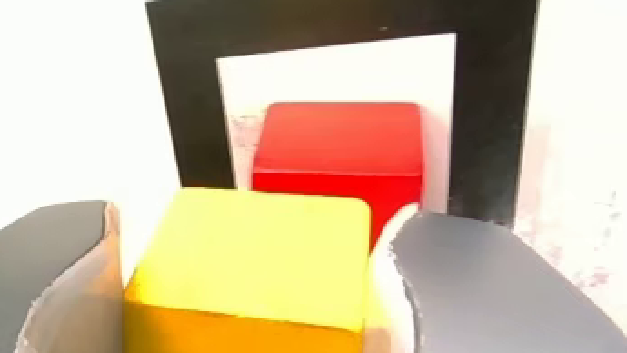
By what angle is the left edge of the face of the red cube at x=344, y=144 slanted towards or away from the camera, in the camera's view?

Towards the camera by 3 degrees.

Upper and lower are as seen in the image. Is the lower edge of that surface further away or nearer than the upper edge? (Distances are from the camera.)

Nearer.

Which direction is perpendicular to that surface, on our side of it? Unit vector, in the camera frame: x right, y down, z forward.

(0.01, -0.88, -0.48)

